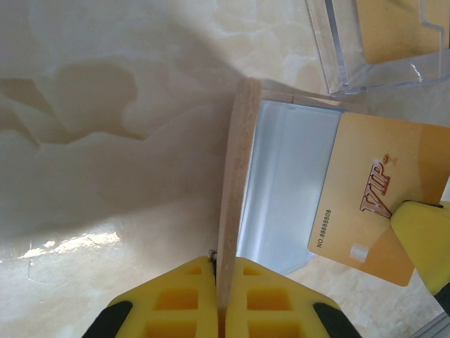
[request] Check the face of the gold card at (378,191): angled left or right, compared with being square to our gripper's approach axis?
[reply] Left.
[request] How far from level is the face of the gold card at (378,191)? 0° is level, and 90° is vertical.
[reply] 62 degrees.
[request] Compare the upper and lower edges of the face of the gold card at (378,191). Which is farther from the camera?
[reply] Lower.
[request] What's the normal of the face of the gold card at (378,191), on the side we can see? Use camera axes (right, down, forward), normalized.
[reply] [-0.49, 0.12, -0.86]
